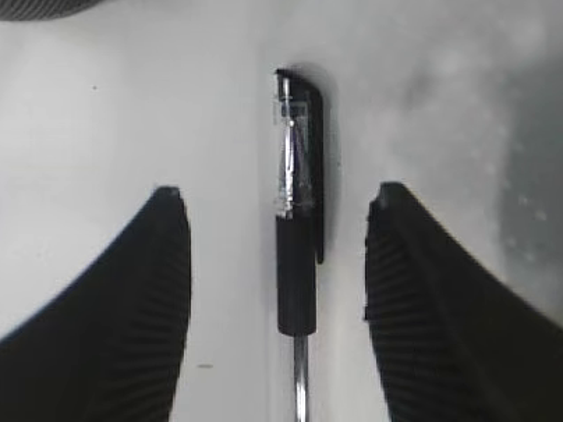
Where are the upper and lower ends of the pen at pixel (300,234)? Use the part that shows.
(304,70) and (296,421)
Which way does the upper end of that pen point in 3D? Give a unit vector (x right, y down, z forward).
[0.02, -0.98, -0.21]
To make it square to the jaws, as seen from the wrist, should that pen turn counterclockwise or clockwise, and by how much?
turn it counterclockwise by 2 degrees
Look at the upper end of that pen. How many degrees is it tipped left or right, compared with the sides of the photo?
right by 1 degree
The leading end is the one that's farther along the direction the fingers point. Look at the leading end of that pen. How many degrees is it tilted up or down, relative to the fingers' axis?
up by 65 degrees
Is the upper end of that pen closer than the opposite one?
yes
